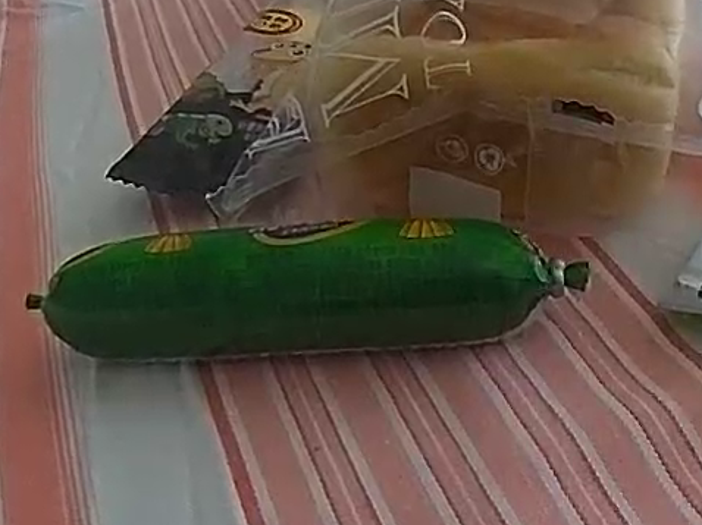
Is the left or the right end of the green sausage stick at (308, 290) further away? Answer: Left.
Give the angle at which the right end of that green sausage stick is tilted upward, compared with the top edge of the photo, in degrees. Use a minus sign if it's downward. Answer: 4
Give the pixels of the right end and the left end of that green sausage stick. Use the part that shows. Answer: (589, 279) and (29, 317)
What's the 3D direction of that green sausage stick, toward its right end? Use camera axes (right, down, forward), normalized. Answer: (0.98, -0.05, -0.20)
